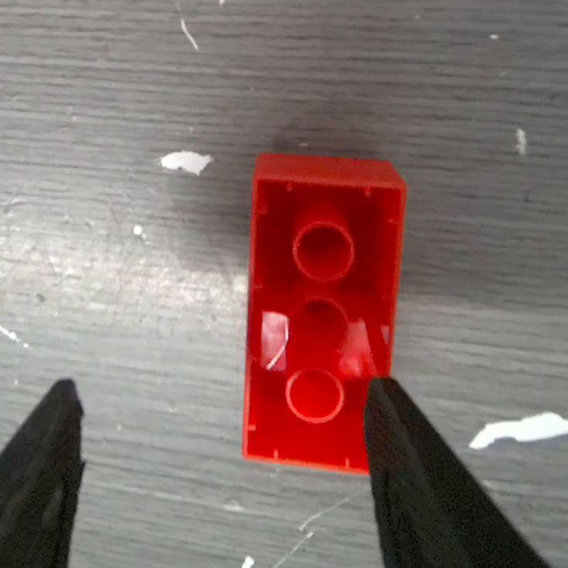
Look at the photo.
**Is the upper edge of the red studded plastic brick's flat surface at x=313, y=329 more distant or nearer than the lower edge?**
Nearer

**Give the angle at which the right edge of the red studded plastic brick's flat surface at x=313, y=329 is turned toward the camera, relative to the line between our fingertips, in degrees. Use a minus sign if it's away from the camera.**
7

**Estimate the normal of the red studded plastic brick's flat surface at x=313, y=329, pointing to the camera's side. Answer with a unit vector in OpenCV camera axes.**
(-0.02, 0.42, -0.91)

